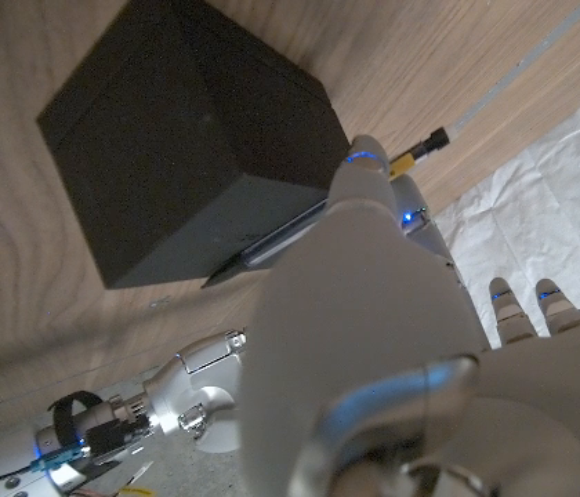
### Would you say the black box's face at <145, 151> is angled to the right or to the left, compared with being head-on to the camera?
Left.

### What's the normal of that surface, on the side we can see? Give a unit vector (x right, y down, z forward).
(-0.67, 0.03, -0.74)

